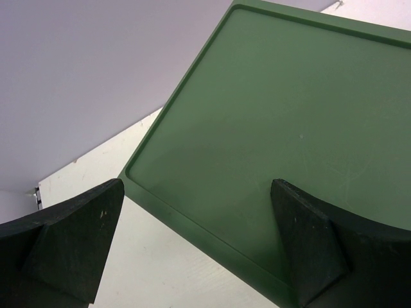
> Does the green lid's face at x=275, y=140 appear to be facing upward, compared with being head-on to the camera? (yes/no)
yes
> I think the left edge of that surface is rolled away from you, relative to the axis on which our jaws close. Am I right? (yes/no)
yes
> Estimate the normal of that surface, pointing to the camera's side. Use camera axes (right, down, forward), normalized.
x=-0.28, y=-0.32, z=-0.90
